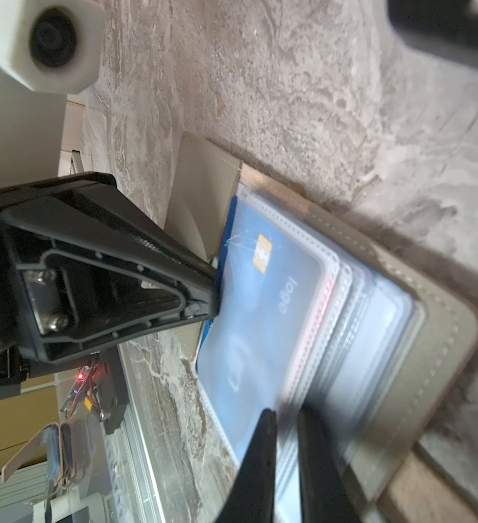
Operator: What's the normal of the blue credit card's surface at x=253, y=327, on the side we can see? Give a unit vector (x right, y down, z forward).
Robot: x=-0.83, y=0.03, z=-0.56
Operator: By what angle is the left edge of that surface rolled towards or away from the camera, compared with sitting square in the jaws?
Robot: away from the camera by 47 degrees
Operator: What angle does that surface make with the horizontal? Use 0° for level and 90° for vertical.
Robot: 1 degree
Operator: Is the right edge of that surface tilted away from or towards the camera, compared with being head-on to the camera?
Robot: towards the camera
